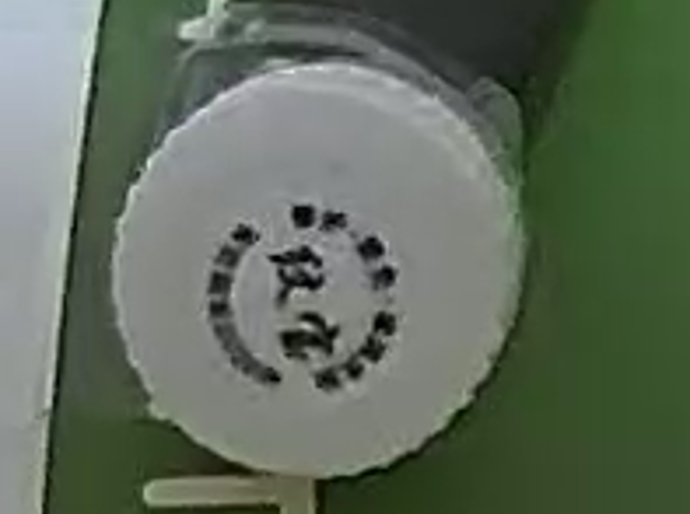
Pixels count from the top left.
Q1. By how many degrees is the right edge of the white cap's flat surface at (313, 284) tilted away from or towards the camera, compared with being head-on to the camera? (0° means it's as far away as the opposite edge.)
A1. 2 degrees towards

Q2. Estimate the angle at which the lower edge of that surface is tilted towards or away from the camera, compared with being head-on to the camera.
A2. 6 degrees away

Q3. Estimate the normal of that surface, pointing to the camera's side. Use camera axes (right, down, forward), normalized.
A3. x=-0.02, y=0.09, z=-1.00

